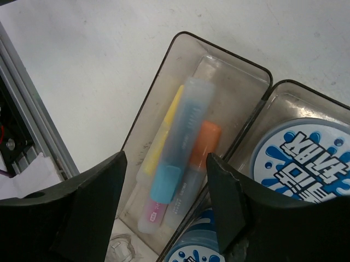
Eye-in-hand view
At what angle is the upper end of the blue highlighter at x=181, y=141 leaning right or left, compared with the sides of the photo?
21 degrees right
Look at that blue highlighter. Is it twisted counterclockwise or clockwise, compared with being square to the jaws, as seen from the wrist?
clockwise
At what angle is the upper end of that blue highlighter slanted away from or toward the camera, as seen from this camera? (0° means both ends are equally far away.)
11 degrees toward
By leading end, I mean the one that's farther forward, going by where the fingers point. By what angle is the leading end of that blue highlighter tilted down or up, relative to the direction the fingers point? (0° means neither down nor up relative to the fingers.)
49 degrees up
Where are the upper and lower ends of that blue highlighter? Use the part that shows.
x=204, y=80 and x=157, y=202
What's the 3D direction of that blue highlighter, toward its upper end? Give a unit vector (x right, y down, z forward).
[0.35, -0.92, -0.15]
